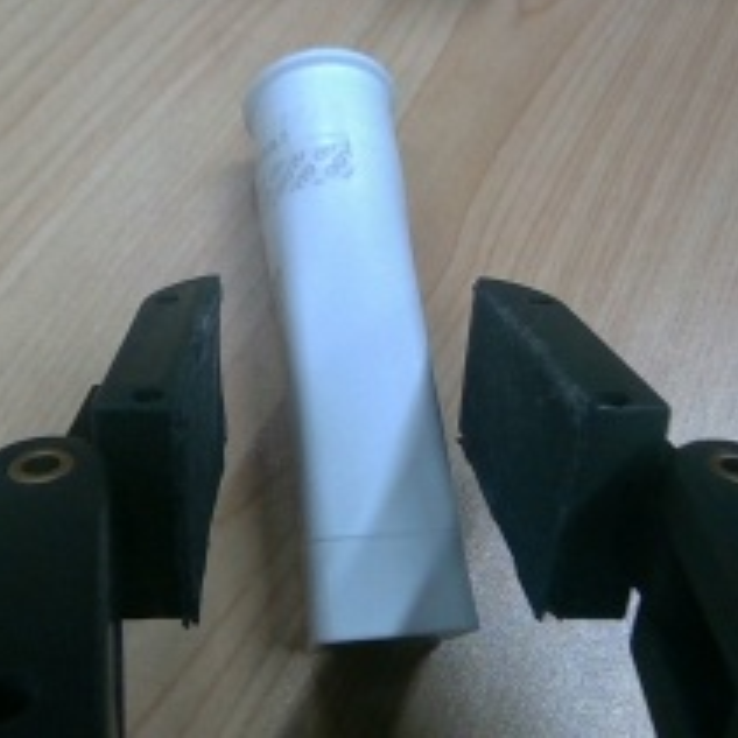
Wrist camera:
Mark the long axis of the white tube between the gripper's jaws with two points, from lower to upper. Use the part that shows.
column 405, row 640 and column 314, row 50

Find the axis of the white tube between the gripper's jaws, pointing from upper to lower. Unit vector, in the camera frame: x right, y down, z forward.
x=0.14, y=0.94, z=-0.30

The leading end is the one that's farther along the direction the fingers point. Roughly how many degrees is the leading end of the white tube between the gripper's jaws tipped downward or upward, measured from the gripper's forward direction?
up by 50°

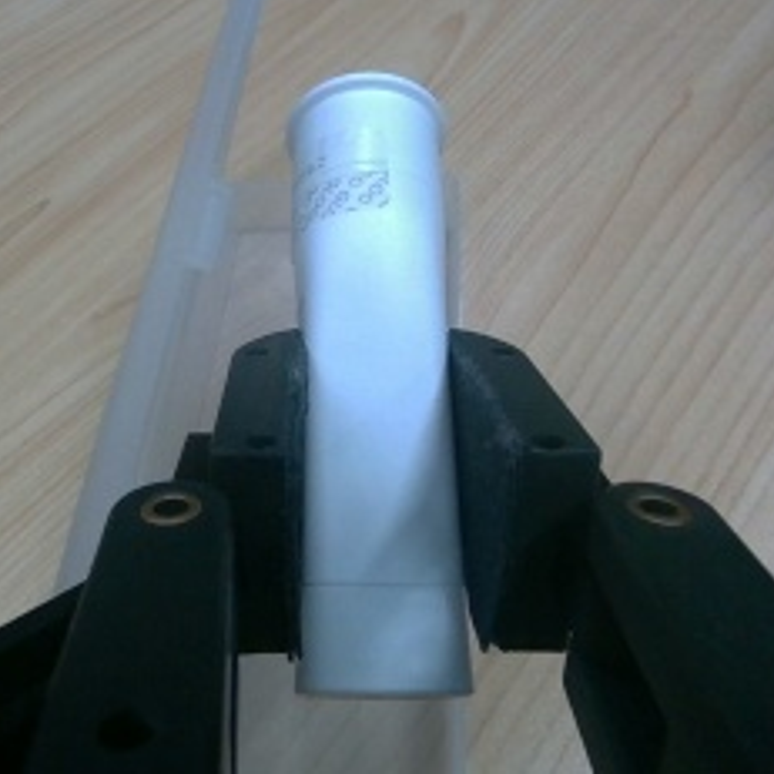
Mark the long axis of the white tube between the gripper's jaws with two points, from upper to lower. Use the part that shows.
column 368, row 74 and column 382, row 696

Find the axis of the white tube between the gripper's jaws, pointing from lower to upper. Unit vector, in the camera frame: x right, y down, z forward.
x=-0.03, y=-0.94, z=0.33

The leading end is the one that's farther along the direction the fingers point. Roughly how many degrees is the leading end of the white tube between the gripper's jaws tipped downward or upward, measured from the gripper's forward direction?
up by 52°

